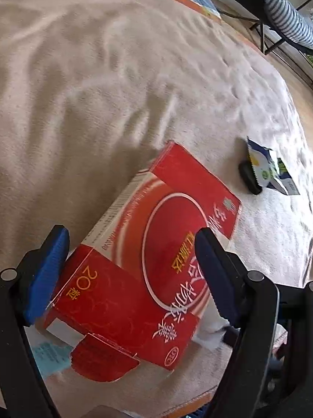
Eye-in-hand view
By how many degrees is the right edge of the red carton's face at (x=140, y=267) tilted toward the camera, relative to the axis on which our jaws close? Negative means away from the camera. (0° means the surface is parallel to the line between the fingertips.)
-22
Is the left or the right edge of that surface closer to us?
the left edge
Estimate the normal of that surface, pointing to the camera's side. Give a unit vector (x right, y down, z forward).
x=0.48, y=-0.33, z=-0.81
